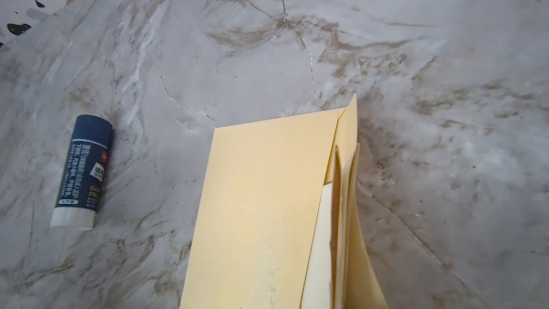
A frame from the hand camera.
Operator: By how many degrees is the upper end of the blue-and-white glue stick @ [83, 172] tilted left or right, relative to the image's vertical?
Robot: right by 12°
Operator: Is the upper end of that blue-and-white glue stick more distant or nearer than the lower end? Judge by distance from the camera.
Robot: more distant
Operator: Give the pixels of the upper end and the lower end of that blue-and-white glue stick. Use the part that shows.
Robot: [95, 116] and [70, 229]
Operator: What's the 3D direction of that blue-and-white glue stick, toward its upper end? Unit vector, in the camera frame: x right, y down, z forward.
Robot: (0.01, -0.90, 0.44)
